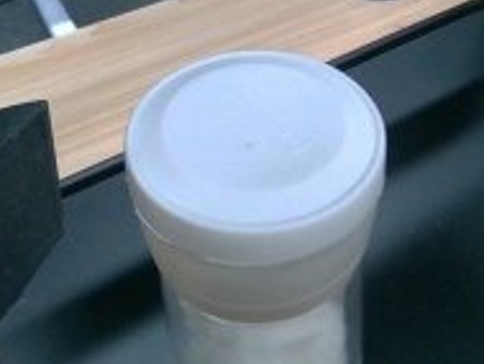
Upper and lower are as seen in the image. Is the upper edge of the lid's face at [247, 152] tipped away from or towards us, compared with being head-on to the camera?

away from us

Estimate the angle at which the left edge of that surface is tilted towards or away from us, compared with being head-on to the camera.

3 degrees away from us

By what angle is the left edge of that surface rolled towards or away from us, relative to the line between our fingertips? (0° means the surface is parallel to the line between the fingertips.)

1 degree away from us

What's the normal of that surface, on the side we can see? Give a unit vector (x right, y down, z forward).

x=-0.05, y=-0.66, z=-0.75

